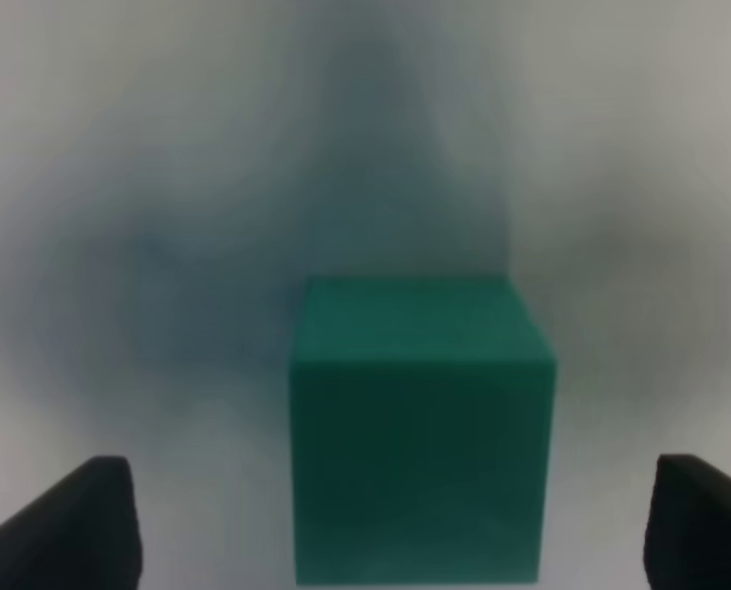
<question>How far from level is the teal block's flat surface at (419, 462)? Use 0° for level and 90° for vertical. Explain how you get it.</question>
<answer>Normal (right, down, forward): x=-0.01, y=0.29, z=-0.96
Up: x=-0.02, y=0.30, z=-0.95
Result: 1°</answer>
